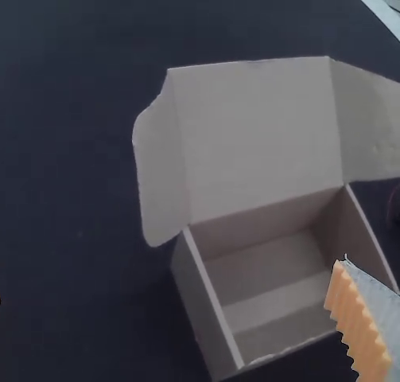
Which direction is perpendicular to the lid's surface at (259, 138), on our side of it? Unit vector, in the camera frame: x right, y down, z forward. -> (0.33, 0.12, -0.94)
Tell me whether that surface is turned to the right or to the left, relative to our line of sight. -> Right.
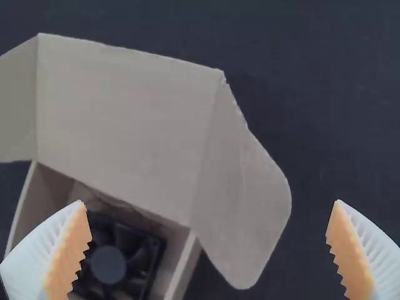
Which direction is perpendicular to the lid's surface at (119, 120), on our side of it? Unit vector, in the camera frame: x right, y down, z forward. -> (-0.30, 0.39, -0.87)
